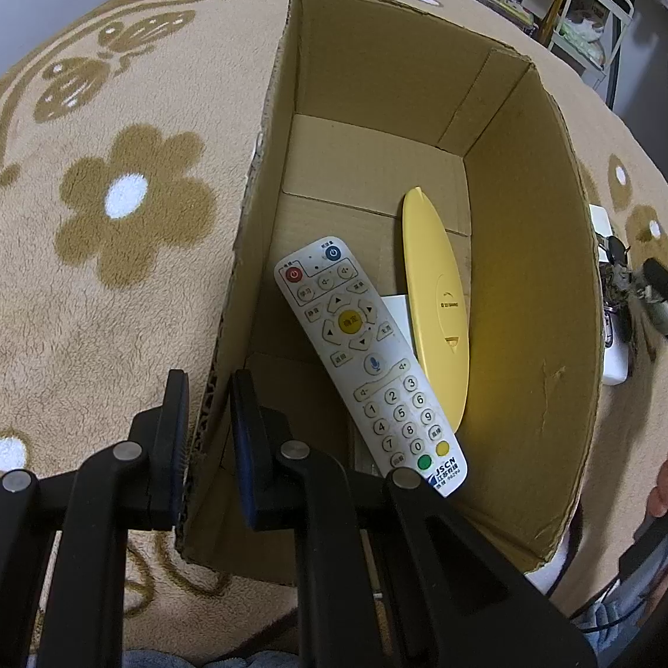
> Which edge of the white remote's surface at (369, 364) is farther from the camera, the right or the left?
the right edge
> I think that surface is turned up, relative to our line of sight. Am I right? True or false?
true
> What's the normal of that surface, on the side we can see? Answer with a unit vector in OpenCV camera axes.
x=0.23, y=-0.25, z=-0.94
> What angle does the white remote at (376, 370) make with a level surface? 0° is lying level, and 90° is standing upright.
1 degree
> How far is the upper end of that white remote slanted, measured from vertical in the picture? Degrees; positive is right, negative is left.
-31
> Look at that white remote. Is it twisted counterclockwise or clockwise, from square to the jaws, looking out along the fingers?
counterclockwise
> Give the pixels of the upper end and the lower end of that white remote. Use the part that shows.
(297, 248) and (444, 496)
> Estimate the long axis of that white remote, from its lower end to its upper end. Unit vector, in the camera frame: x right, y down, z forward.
x=-0.54, y=-0.84, z=0.09
